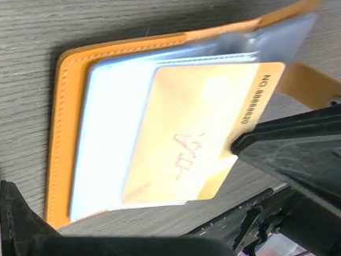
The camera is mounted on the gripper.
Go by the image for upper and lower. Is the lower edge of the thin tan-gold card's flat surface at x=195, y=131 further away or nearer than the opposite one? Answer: further away
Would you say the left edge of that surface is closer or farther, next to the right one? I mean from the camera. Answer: closer
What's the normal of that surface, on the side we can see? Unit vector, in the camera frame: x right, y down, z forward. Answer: x=0.43, y=0.57, z=-0.70
